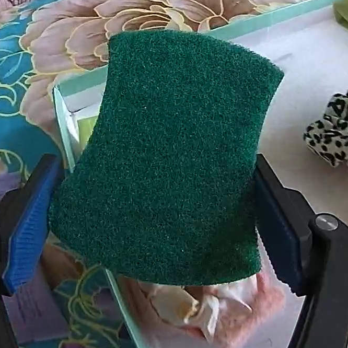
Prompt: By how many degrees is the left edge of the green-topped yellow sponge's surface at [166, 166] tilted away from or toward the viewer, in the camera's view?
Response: toward by 4°

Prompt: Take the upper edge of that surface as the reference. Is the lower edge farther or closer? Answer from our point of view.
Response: closer

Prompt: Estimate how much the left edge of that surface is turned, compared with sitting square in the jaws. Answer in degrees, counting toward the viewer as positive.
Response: 0

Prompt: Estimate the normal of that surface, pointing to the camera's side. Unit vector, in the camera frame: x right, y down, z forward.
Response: (0.09, -0.24, -0.97)

